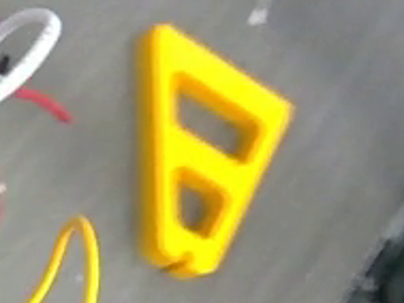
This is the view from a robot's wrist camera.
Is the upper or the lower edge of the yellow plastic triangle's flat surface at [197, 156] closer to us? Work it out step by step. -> Normal (right, down, forward): [0.69, -0.30, -0.66]
Result: The lower edge.
